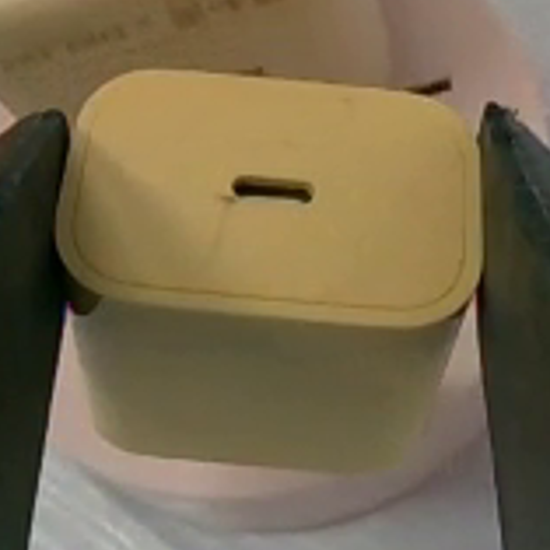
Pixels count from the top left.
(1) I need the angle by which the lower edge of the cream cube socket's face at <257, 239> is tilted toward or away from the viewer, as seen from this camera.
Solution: Toward the viewer by 28°
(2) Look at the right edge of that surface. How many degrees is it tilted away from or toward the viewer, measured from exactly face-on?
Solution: Away from the viewer by 2°
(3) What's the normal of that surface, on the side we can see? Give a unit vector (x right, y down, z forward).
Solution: [0.04, -0.44, -0.90]
